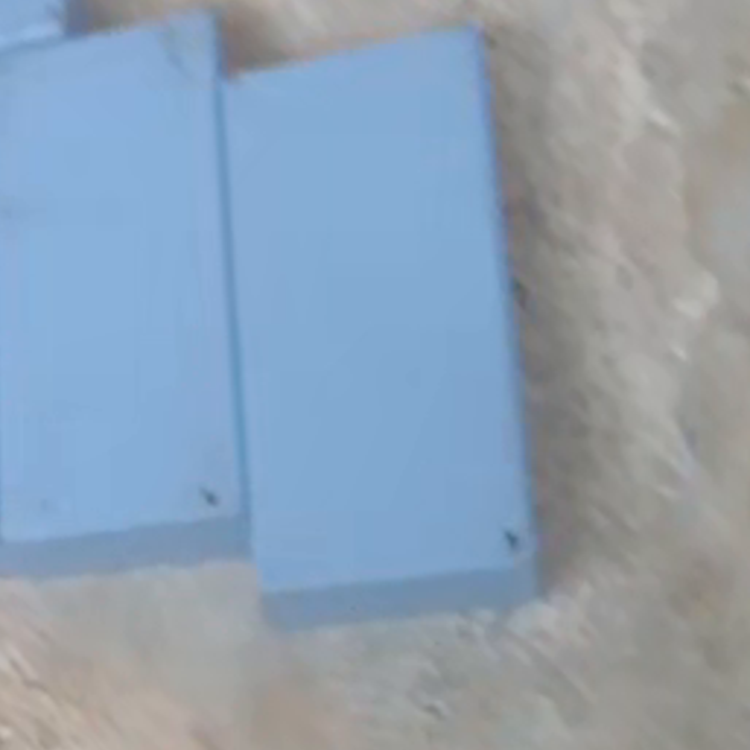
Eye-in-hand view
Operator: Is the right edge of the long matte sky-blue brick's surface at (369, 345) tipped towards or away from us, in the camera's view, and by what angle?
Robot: 6 degrees towards.
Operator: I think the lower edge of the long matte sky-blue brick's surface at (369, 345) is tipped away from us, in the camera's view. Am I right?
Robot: No.
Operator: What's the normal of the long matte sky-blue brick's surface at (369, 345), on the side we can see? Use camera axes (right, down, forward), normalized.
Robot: (-0.10, -0.37, -0.92)
